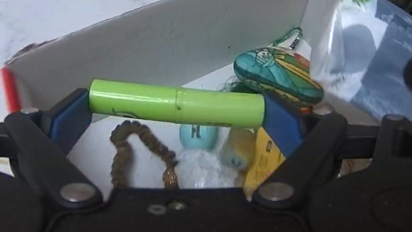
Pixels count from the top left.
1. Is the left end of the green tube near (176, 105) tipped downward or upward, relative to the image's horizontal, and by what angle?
6 deg upward
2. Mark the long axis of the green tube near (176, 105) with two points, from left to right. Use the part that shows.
(89, 94) and (263, 112)
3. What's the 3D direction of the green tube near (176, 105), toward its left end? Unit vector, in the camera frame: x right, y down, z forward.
(-0.99, -0.09, -0.05)
